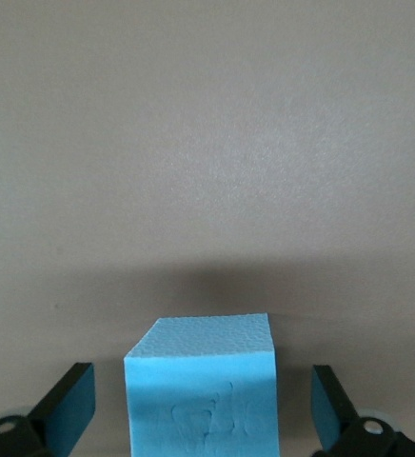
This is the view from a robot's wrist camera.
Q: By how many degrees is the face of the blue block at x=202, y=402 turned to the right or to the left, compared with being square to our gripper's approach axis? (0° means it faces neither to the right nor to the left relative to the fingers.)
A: Left by 1 degree.
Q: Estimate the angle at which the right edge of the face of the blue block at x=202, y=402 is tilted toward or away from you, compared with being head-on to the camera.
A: Toward by 6 degrees.
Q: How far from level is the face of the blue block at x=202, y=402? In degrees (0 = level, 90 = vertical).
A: 2 degrees.
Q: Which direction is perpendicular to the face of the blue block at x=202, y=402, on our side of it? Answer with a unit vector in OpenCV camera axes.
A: [-0.08, 0.03, -1.00]
